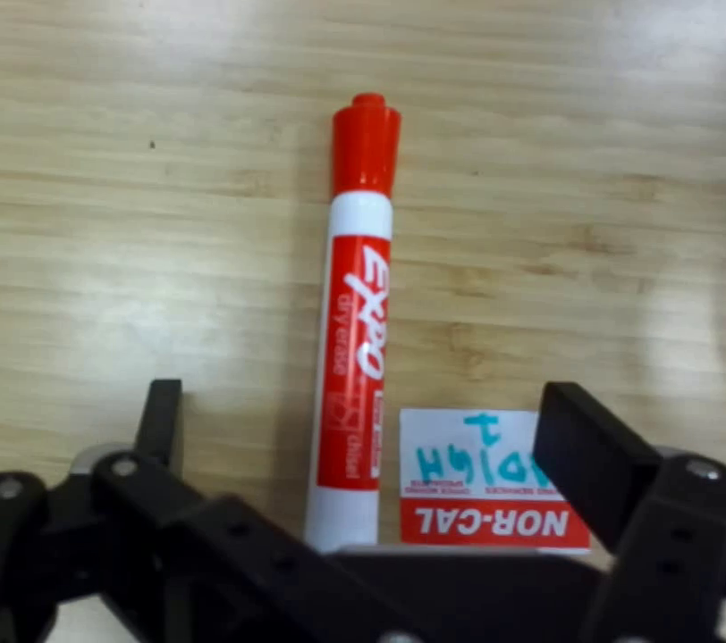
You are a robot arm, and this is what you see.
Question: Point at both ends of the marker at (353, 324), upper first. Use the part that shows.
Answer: (371, 94) and (336, 553)

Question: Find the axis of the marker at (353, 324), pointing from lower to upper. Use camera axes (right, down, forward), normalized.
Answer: (0.07, -0.99, 0.15)

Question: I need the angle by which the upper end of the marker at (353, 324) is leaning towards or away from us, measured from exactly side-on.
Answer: 9° away

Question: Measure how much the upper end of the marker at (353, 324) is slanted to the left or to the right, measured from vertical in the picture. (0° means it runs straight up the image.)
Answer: 4° right

